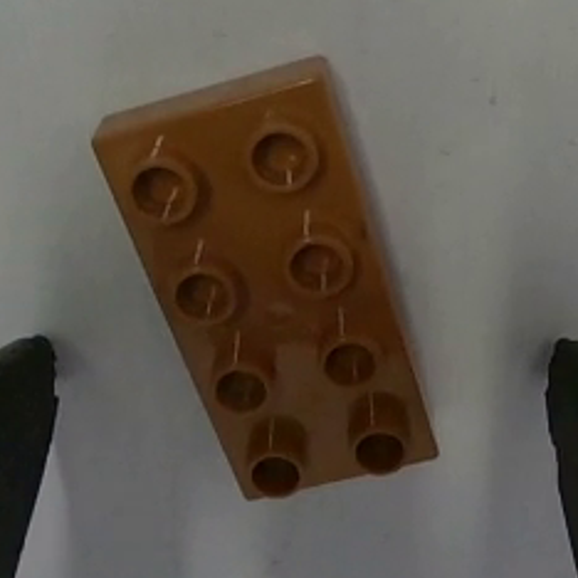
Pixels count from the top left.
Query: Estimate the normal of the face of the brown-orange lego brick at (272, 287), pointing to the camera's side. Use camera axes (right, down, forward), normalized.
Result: x=-0.05, y=0.50, z=-0.87
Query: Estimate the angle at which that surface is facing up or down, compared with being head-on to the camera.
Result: Down by 30°
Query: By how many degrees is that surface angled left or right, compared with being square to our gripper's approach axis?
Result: 0°
